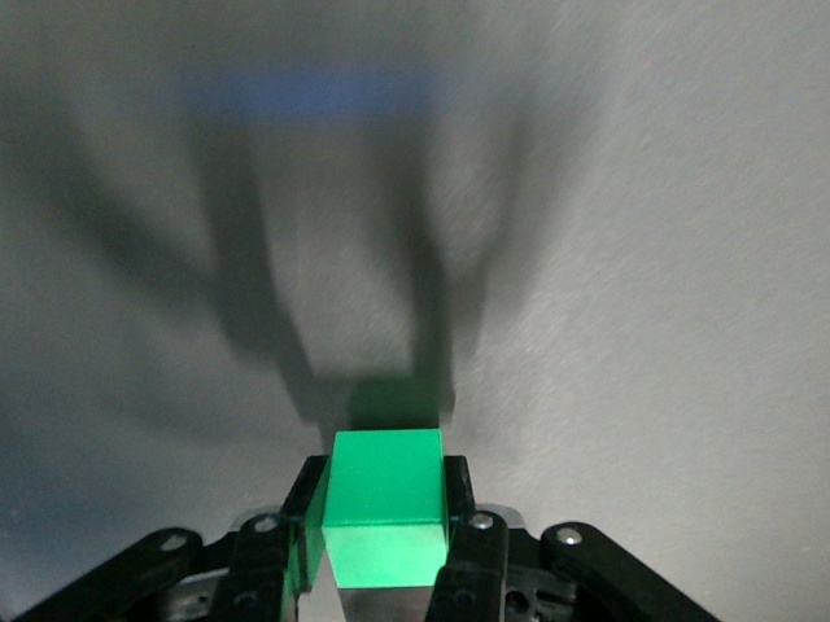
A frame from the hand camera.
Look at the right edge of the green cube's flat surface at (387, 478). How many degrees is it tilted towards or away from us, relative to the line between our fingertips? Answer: away by 2 degrees
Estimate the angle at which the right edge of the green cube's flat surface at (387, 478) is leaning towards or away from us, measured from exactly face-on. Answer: towards by 2 degrees
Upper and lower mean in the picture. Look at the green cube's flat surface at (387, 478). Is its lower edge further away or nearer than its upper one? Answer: nearer
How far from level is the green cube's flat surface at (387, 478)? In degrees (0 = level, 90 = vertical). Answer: 89 degrees
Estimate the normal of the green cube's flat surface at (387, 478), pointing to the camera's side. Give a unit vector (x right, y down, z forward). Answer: (0.00, -0.83, -0.56)
